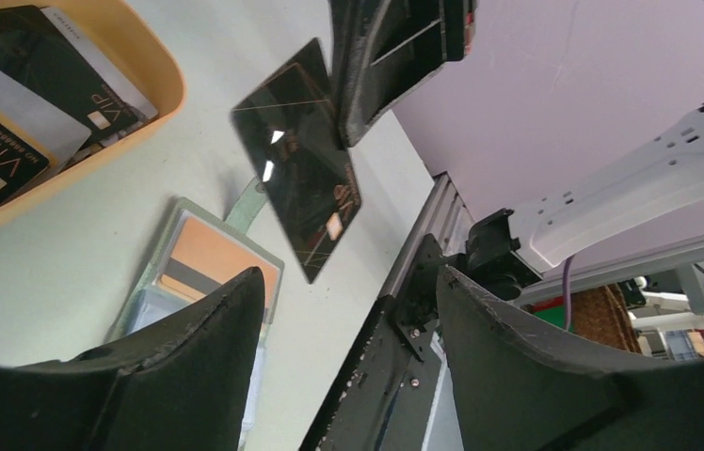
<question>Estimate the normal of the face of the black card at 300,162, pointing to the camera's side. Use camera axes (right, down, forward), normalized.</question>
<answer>x=0.87, y=0.19, z=-0.46</answer>
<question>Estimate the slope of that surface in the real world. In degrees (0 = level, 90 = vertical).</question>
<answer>32°.</answer>
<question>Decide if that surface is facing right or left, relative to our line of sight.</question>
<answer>Right.</answer>
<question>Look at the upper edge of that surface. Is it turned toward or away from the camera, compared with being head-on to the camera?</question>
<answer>Toward.</answer>
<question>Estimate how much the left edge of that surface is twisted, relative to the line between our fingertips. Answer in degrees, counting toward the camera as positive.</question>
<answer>61</answer>
